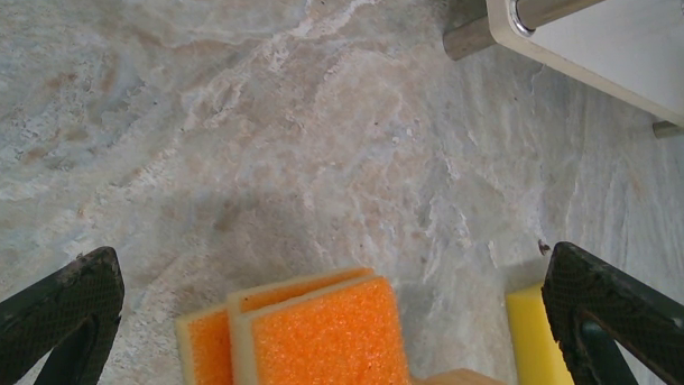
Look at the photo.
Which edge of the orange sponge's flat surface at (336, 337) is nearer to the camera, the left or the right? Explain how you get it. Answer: Normal (right, down, forward): x=0.60, y=-0.12, z=-0.79
Result: Left
